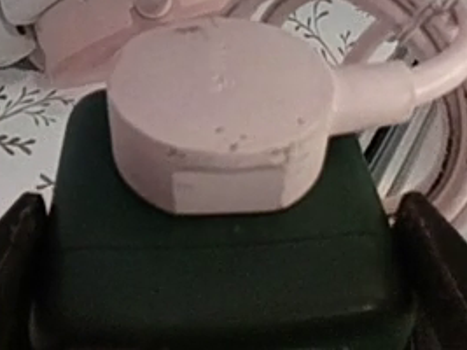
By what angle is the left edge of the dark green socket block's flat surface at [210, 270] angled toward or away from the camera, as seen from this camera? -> 2° toward
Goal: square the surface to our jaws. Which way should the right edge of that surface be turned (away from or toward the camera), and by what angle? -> turn it 2° toward the camera
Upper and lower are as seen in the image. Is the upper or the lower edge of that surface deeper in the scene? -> upper
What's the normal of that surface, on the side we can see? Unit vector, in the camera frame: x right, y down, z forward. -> [0.05, -0.53, -0.85]
